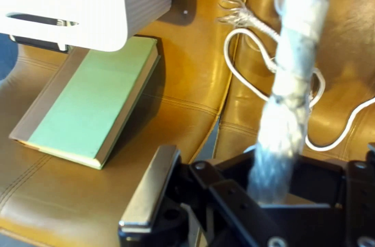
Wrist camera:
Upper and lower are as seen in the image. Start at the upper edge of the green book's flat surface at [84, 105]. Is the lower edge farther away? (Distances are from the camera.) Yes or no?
no

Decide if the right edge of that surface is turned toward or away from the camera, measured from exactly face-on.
toward

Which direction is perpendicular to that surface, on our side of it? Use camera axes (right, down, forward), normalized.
x=-0.14, y=-0.46, z=-0.88

